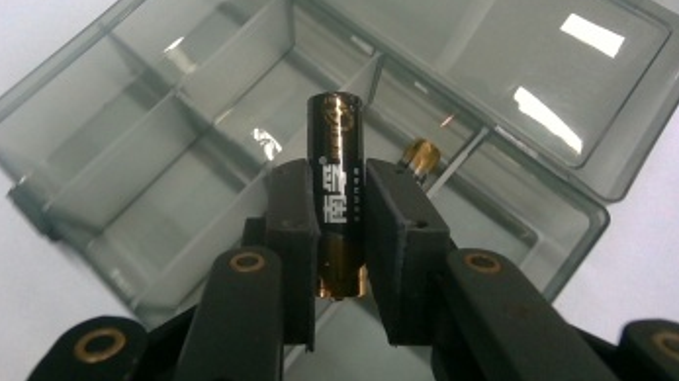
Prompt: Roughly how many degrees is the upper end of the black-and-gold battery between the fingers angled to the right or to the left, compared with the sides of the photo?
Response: left by 3°

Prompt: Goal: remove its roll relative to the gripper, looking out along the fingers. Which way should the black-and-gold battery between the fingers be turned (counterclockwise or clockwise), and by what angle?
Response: turn it CW by 3°

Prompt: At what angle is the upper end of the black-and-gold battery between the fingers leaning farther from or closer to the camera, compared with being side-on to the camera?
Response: closer by 1°

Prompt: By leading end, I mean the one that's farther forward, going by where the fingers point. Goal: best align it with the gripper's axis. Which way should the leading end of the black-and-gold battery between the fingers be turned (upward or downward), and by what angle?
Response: turn it down by 71°

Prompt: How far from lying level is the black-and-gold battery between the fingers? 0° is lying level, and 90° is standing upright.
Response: 16°

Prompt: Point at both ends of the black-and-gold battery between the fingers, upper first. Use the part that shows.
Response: (x=334, y=92) and (x=343, y=297)

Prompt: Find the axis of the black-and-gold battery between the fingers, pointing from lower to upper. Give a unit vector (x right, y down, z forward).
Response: [-0.05, -1.00, -0.01]

